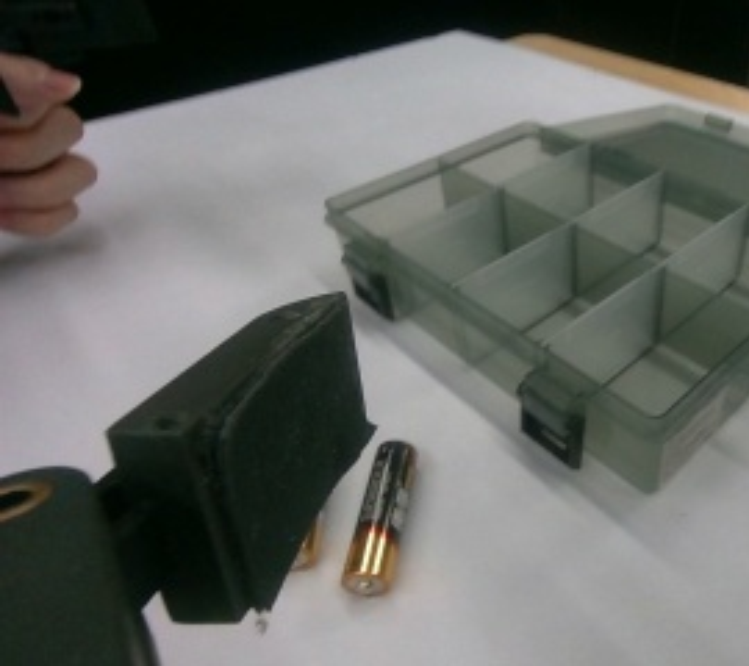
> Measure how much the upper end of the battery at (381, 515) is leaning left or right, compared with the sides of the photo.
Right by 14 deg.
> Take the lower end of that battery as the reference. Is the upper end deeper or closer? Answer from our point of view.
Deeper.
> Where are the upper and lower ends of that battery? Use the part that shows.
(399, 441) and (361, 595)
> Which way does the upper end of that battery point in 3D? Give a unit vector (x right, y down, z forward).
[0.22, -0.67, 0.71]
